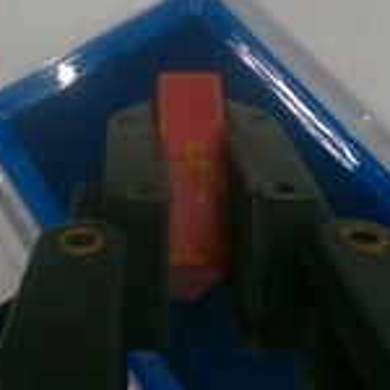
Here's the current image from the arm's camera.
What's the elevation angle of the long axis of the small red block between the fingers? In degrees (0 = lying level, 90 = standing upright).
4°
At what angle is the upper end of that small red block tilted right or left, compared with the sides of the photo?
3° left
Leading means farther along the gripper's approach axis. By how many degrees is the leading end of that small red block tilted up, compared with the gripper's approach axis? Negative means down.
47
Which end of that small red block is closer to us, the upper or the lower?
lower
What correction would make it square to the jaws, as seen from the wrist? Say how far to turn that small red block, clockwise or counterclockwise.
0°
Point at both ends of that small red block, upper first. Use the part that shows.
x=190, y=72 and x=201, y=297
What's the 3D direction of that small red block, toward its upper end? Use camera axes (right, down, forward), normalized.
x=-0.04, y=-0.95, z=0.29
